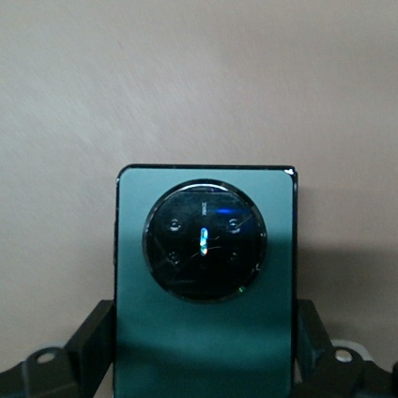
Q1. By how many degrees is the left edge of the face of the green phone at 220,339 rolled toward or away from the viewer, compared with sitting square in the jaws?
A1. away by 2°

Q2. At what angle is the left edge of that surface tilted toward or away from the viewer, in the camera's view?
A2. away by 3°

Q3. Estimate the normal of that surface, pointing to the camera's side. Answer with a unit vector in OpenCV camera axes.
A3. [-0.11, 0.00, -0.99]

